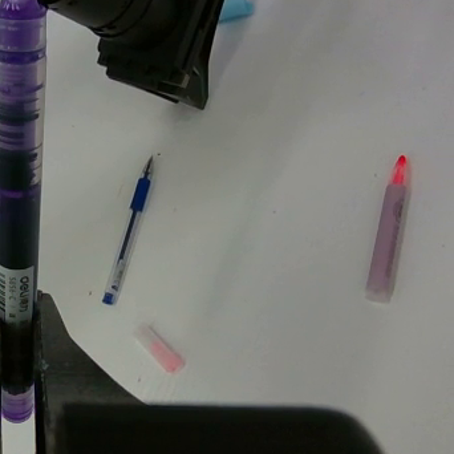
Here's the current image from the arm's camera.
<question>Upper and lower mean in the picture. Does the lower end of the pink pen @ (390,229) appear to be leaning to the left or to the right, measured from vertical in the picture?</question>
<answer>Left</answer>
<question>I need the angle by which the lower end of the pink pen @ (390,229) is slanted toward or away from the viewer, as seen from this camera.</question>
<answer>26 degrees toward</answer>
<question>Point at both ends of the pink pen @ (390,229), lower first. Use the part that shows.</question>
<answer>(377,302) and (403,155)</answer>
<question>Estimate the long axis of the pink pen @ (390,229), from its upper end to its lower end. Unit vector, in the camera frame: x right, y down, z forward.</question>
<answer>(-0.23, 0.89, -0.40)</answer>
